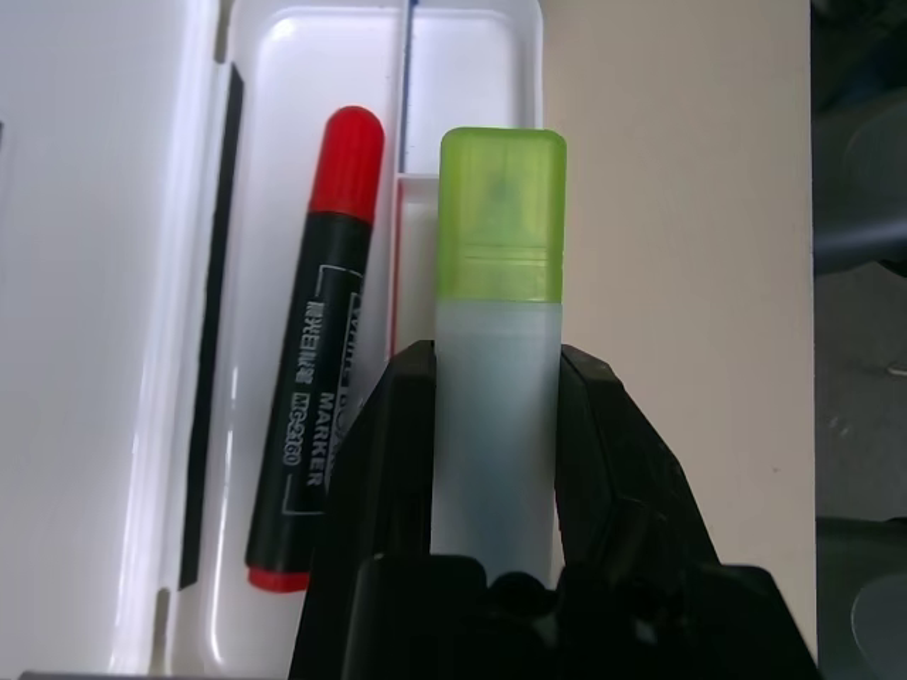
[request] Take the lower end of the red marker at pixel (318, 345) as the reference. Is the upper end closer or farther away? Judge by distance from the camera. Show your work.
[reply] Ends: upper (356, 107); lower (281, 592)
Axis, lower to upper (right, down, forward): (0.11, -0.98, 0.17)
Result: farther away
